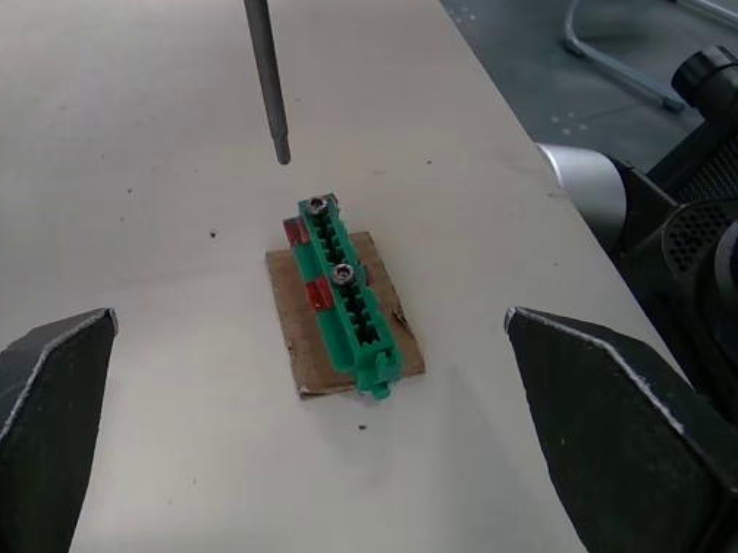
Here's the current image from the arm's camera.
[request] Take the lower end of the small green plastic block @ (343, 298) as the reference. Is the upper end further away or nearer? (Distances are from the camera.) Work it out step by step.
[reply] Ends: upper (304, 199); lower (381, 399)
Axis, lower to upper (right, down, forward): [-0.33, -0.78, 0.53]
Result: further away
